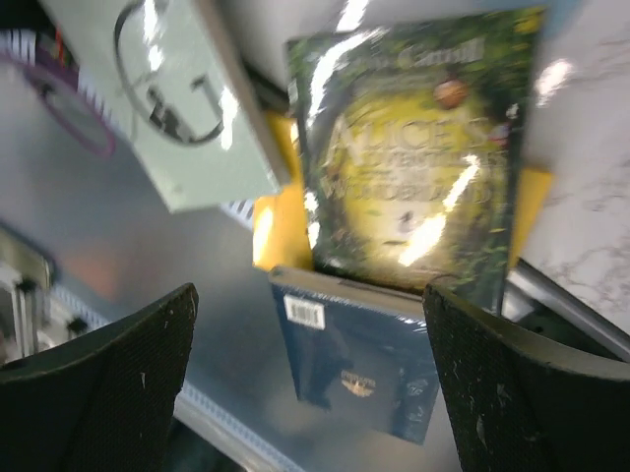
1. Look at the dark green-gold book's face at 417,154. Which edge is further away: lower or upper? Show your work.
Normal (right, down, forward): x=-0.36, y=0.44, z=-0.82
Result: Lower
